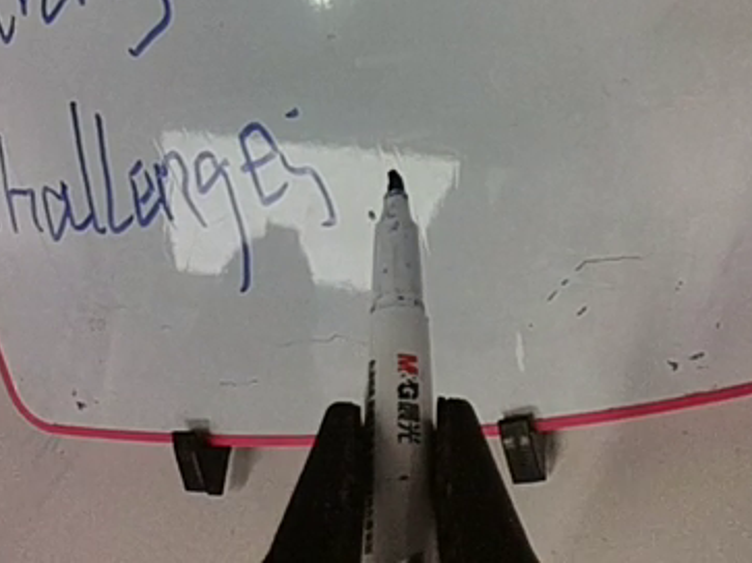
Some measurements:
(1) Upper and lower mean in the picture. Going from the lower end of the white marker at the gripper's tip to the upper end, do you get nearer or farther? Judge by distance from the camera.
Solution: Farther
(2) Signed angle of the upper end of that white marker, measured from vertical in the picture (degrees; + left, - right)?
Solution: 1
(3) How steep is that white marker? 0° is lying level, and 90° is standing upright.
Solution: 17 degrees
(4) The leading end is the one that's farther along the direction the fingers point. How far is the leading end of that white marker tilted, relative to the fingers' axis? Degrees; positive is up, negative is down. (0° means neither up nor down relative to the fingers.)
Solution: 4
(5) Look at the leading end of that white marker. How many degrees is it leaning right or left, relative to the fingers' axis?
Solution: Left by 1 degree
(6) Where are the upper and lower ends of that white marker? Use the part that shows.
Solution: (396, 170) and (402, 562)
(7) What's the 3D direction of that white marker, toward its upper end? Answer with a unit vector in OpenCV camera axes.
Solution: x=0.02, y=-0.74, z=0.68
